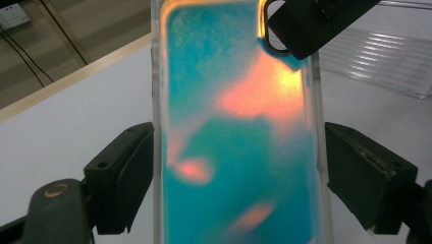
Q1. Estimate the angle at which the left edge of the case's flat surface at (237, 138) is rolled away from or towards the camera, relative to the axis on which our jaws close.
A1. 0 degrees

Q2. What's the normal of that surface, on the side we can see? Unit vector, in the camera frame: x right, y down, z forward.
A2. [0.00, -0.17, -0.98]

